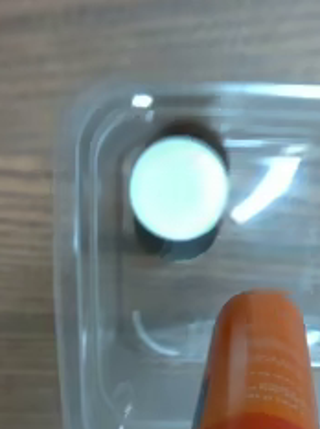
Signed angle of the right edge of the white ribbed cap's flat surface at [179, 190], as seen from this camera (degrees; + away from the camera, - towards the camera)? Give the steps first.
Normal (right, down, forward): x=-0.12, y=0.05, z=-0.99
Result: -5
